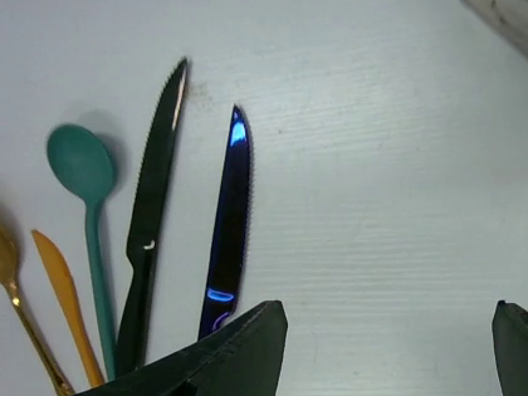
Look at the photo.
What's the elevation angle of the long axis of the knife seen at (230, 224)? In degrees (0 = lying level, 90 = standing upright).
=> 0°.
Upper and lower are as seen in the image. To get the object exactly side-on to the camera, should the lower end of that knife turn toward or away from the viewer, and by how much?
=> Turn it 8° toward the viewer.
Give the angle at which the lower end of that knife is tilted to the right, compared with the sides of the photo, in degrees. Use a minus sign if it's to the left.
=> -7
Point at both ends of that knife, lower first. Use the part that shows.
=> (216, 340) and (245, 108)
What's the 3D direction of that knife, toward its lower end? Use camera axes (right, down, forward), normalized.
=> x=-0.14, y=0.99, z=0.08
